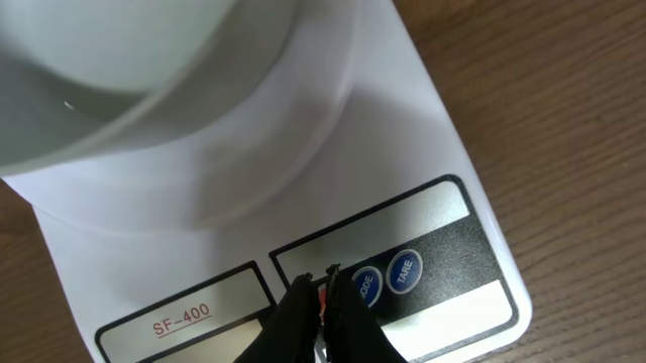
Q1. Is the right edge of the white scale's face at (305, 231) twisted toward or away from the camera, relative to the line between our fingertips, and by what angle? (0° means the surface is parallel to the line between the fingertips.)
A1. 4° toward.

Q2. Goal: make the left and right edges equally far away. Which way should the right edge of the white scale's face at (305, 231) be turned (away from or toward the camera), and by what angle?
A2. Turn it 8° away from the camera.

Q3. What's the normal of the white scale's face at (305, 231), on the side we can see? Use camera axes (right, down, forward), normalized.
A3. (-0.08, 0.04, -1.00)

